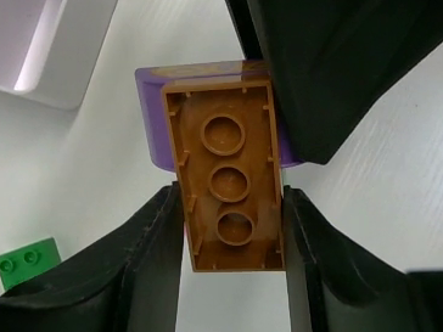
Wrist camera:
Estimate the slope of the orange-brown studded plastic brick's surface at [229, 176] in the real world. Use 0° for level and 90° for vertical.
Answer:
28 degrees.
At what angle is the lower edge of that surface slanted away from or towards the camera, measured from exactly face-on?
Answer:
27 degrees away.
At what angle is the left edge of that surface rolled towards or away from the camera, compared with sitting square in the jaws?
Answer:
6 degrees away.
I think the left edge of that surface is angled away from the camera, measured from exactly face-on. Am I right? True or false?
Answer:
True.
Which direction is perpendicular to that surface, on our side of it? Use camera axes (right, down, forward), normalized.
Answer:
x=-0.16, y=0.44, z=-0.89
